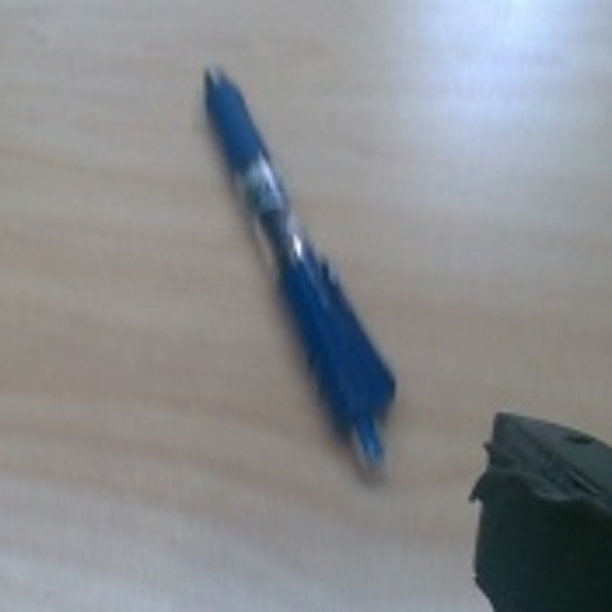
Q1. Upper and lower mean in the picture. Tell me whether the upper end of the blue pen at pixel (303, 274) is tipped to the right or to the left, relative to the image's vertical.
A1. left

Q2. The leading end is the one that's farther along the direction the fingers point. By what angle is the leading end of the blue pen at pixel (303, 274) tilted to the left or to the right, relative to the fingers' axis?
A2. 16 deg left

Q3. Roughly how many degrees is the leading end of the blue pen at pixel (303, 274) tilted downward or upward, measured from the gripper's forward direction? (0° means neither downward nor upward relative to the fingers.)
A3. 37 deg up

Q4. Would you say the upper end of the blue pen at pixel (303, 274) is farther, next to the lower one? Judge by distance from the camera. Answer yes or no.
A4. yes

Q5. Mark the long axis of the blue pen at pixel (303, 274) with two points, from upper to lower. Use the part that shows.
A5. (207, 71) and (394, 467)

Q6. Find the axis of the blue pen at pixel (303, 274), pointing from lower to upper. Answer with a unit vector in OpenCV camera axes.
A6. (-0.33, -0.70, 0.63)

